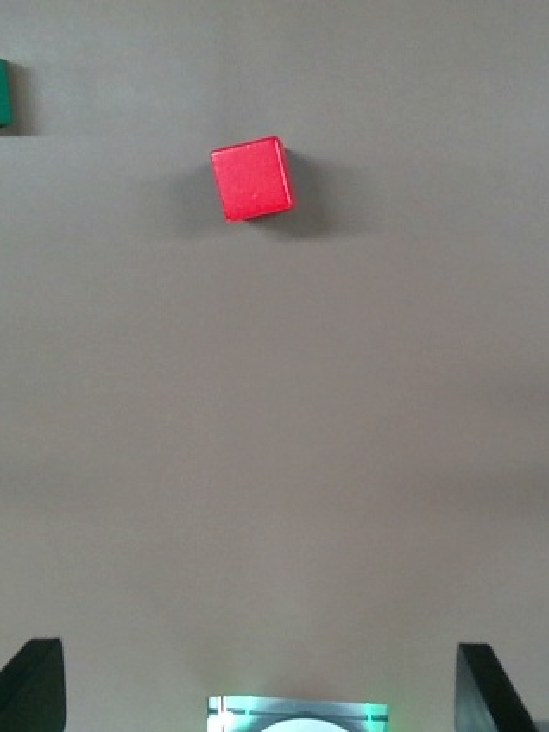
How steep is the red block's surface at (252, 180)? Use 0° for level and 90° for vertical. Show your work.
Normal (right, down, forward): (-0.19, 0.39, -0.90)
Up: (-0.09, 0.22, -0.97)
Result: 12 degrees
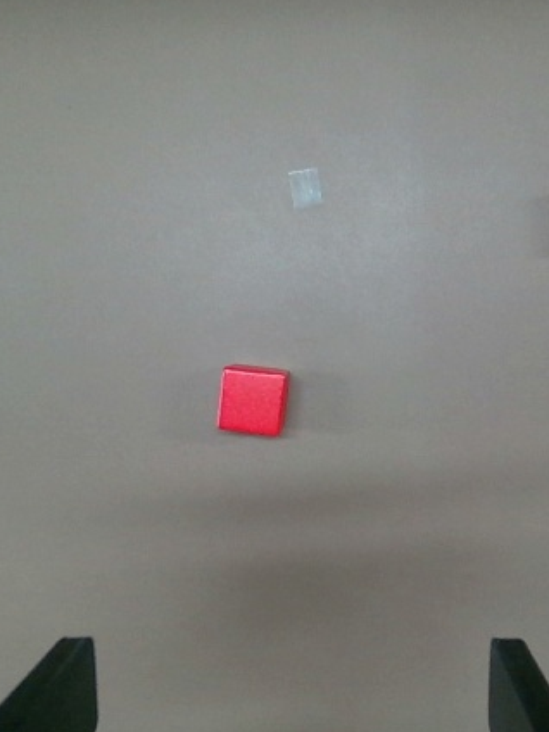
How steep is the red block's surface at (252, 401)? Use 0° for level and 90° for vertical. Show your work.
Normal (right, down, forward): (-0.10, 0.04, -0.99)
Up: (-0.10, 0.05, -0.99)
Result: 0 degrees
